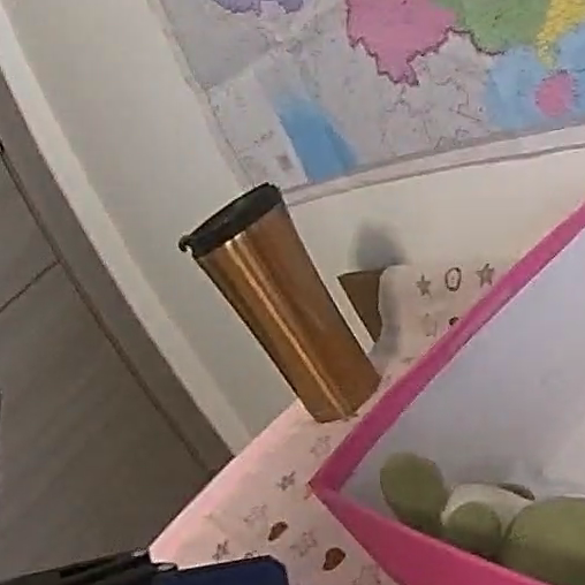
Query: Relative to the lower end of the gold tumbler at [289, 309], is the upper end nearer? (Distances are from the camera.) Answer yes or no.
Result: yes
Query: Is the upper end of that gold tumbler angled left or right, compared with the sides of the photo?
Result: left
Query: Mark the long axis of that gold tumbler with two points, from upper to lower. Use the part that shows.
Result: [225, 205] and [357, 412]
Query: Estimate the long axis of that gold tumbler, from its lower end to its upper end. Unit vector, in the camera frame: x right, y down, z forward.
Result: (-0.53, -0.80, -0.28)
